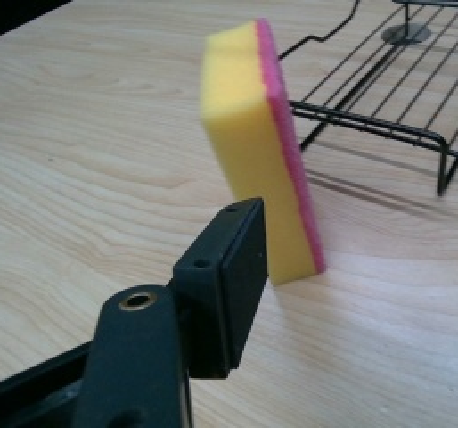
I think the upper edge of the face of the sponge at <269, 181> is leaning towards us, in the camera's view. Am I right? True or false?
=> True.
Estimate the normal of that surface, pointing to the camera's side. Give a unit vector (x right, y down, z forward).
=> x=0.02, y=0.72, z=-0.70
